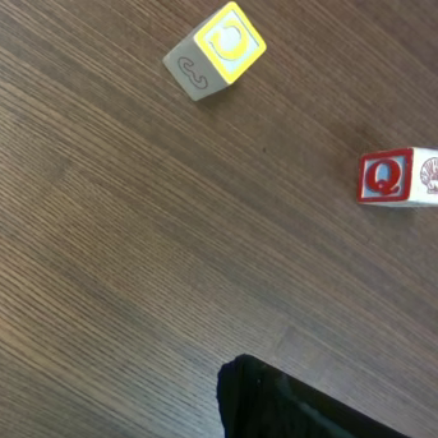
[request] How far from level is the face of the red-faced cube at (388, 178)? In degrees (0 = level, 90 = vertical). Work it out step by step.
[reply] Normal (right, down, forward): [-0.81, -0.03, -0.59]
Up: [0.57, -0.01, -0.82]
Result: 89°
